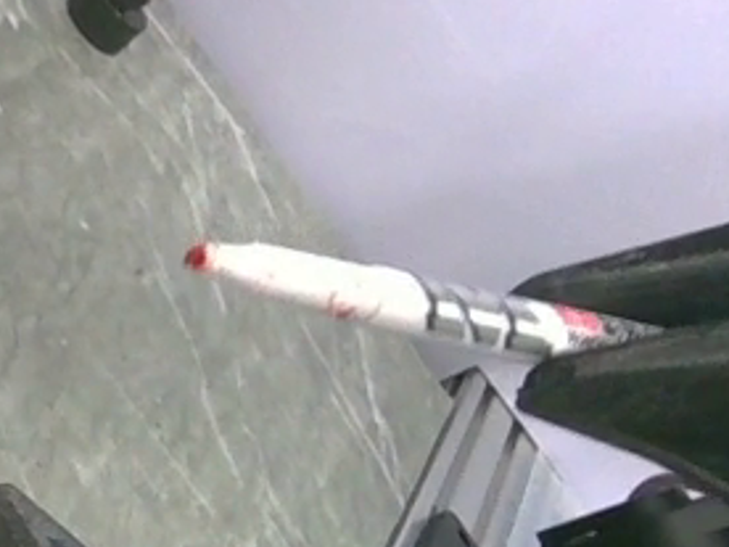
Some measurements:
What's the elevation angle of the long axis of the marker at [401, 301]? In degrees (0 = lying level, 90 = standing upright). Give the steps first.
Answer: Ends: right [650, 356]; left [186, 254]
Axis, left to right (right, down, forward): [0.81, 0.21, 0.55]
Up: [0.81, -0.49, -0.32]
Result: 22°
